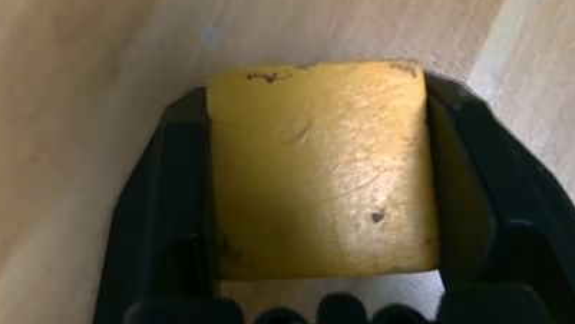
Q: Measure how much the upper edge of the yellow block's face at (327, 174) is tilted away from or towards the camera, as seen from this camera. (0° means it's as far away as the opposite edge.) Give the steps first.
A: Normal (right, down, forward): x=0.00, y=0.01, z=-1.00
Result: towards the camera by 2 degrees
